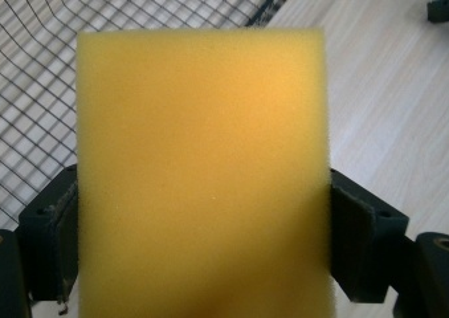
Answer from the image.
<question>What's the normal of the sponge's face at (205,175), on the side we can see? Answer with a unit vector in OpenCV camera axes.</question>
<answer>[0.19, 0.00, -0.98]</answer>
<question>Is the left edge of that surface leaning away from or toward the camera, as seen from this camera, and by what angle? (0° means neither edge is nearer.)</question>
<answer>7° toward the camera</answer>
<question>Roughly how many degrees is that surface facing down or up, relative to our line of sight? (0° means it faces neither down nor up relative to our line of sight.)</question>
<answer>3° down</answer>
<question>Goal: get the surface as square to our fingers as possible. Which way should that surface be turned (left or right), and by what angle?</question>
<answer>0°</answer>
